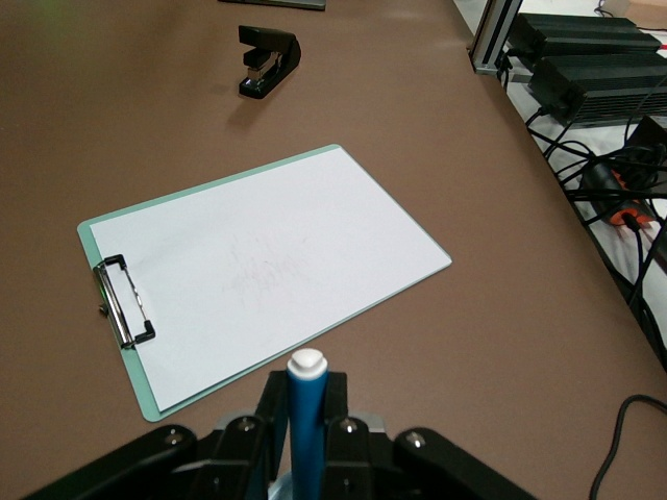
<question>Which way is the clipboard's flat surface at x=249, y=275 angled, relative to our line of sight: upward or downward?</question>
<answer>upward</answer>
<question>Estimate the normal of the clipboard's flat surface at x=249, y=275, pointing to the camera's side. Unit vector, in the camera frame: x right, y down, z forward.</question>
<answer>(0.11, -0.64, -0.76)</answer>
